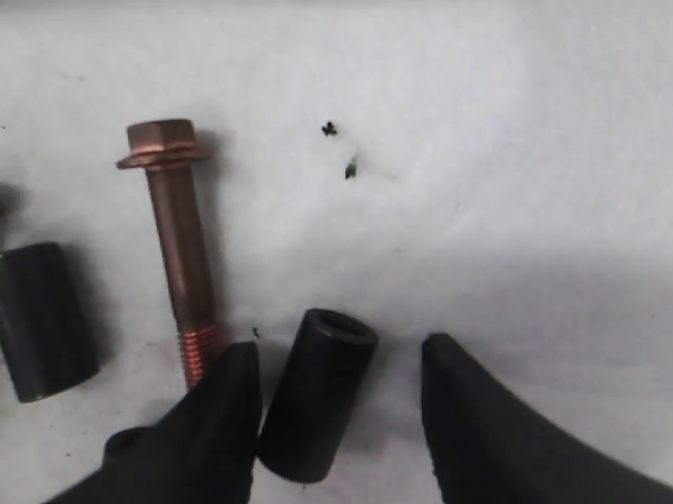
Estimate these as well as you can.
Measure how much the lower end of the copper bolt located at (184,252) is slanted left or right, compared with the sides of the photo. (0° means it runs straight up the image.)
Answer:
Right by 11°
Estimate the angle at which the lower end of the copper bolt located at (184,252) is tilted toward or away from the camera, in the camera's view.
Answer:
Away from the camera by 4°
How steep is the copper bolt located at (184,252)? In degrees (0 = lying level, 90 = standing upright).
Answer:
3°
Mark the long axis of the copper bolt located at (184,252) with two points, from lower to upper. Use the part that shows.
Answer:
(210,383) and (157,120)
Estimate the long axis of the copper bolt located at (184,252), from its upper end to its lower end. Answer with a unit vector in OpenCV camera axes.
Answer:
[0.17, 0.98, 0.12]
